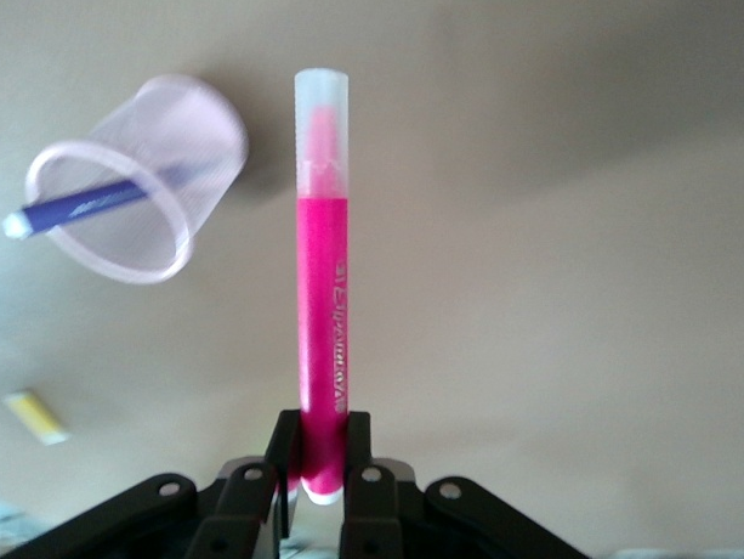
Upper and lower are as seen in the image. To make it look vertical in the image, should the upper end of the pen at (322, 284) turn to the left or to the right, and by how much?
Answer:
Turn it 1° to the right
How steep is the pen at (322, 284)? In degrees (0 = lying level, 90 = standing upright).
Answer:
36°
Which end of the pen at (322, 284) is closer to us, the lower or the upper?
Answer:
The upper end
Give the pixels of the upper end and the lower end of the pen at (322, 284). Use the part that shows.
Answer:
(320, 68) and (325, 504)
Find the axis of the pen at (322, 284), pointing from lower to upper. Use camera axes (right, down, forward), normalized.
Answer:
x=0.00, y=-0.99, z=-0.15
